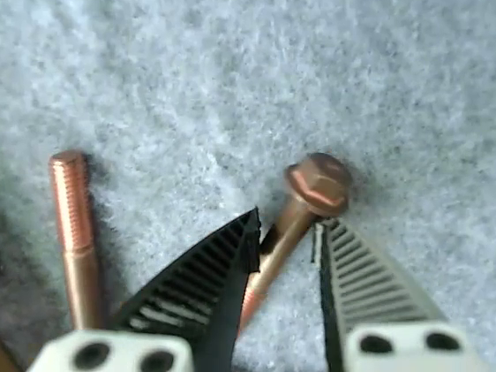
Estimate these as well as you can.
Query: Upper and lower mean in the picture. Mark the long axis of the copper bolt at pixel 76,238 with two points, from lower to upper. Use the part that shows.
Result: 88,330 and 64,150
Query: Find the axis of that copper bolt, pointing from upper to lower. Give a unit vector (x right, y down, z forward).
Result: (-0.02, 0.92, 0.38)
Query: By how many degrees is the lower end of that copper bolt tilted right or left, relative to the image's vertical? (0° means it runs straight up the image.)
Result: 8° right
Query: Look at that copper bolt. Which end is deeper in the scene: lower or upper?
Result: lower
